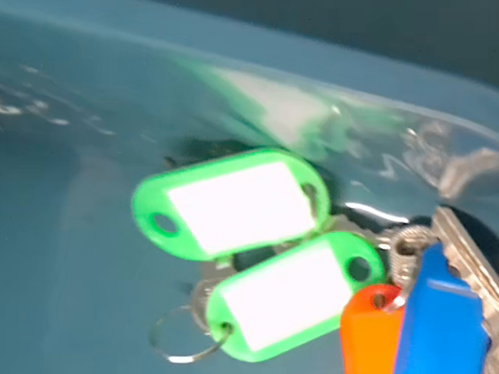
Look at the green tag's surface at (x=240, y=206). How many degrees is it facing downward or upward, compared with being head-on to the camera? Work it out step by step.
Normal (right, down, forward): (-0.33, 0.38, -0.87)
Result: downward by 25°
